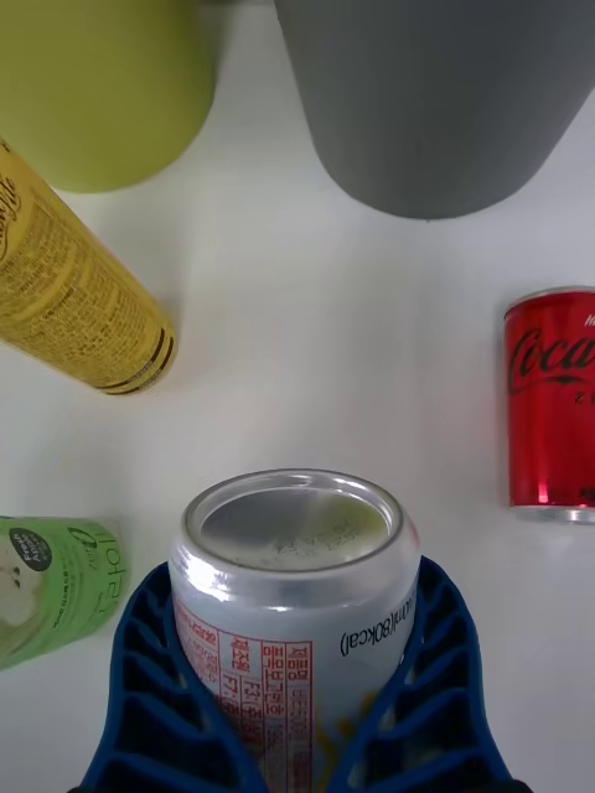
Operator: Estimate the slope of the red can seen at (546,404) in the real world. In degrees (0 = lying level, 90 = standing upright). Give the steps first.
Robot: Ends: lower (544,518); upper (548,289)
Axis, upper to lower (right, down, forward): (-0.13, 0.97, -0.23)
Up: (-0.13, -0.27, -0.95)
Result: 2 deg
